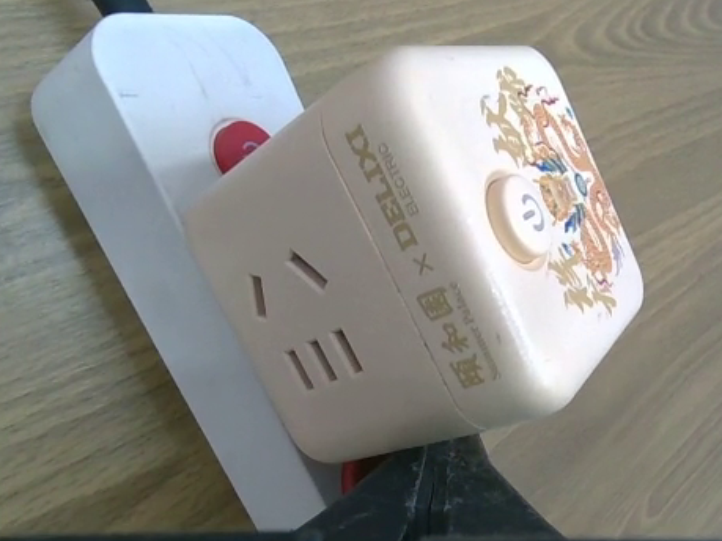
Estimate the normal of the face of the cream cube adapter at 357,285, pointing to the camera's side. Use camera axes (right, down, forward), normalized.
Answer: x=-0.59, y=0.28, z=-0.76
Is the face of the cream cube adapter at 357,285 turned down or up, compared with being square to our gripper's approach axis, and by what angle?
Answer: up by 26 degrees
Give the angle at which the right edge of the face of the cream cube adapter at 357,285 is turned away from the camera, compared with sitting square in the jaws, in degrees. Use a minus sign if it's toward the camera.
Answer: -27
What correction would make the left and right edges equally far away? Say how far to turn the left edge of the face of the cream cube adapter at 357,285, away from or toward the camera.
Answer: turn it toward the camera by 38 degrees
